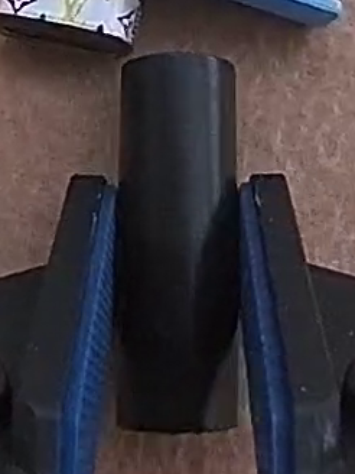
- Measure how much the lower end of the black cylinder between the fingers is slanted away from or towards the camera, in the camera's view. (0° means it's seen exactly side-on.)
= 0°
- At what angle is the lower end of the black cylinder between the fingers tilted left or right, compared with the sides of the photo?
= left by 3°
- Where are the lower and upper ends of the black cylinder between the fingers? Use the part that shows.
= (168, 432) and (188, 54)
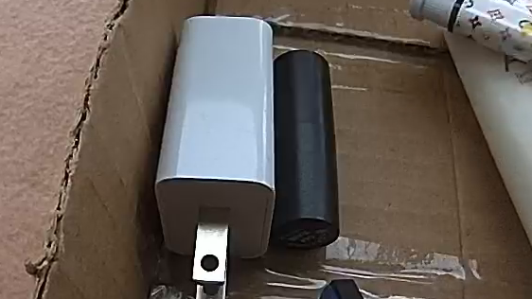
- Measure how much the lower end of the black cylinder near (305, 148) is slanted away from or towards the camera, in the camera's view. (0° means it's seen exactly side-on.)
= towards the camera by 36°
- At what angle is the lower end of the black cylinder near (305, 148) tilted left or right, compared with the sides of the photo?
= right by 2°
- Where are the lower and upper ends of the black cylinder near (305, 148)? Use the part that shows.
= (308, 247) and (300, 50)
